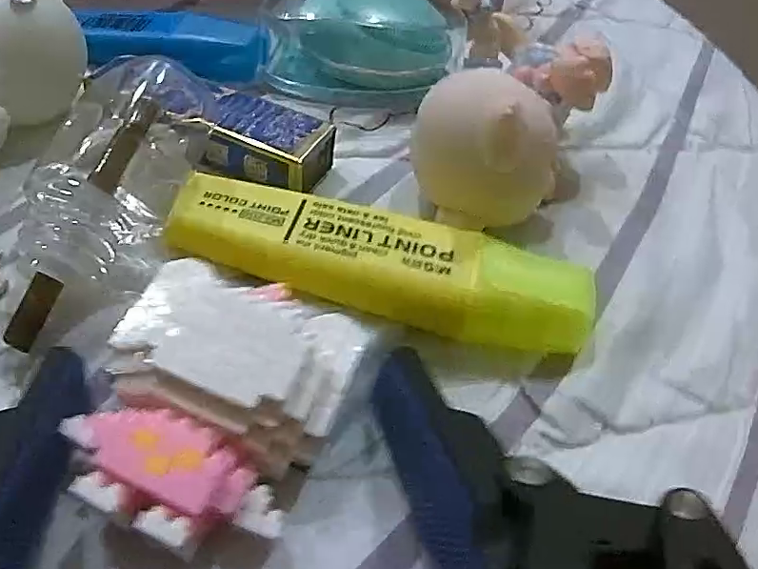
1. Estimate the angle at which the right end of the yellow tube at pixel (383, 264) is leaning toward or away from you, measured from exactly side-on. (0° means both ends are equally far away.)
toward by 6 degrees
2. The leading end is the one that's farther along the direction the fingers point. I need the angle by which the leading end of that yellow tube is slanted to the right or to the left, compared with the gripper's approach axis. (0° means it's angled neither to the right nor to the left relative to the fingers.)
left by 65 degrees
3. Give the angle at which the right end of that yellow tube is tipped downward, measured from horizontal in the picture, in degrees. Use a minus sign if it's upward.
16
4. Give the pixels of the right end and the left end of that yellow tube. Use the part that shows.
(592, 324) and (172, 203)
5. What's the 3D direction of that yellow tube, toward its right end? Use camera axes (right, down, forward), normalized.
x=0.95, y=0.28, z=-0.09
